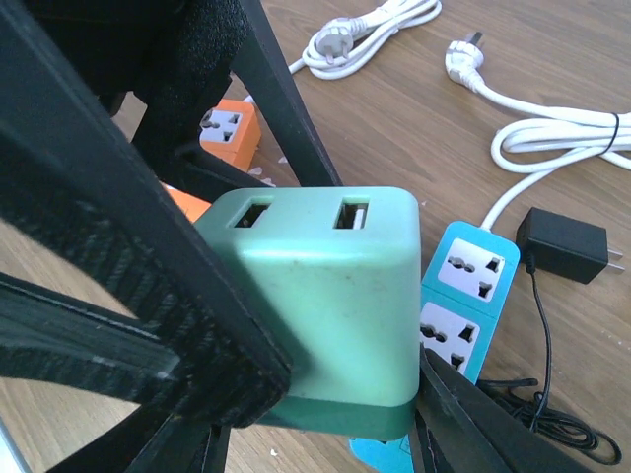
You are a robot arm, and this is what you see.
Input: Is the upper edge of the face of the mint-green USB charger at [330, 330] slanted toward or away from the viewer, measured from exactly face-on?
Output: Toward the viewer.
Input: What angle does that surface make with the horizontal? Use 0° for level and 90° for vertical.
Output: 60°.
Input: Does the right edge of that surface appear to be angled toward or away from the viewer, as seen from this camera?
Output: Toward the viewer.
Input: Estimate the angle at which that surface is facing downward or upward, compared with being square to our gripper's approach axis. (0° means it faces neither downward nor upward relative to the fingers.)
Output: 4° downward.
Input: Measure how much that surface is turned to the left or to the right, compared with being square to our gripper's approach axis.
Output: 10° to the left.
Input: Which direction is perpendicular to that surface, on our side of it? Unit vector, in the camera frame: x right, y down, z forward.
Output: (-0.17, 0.50, -0.85)
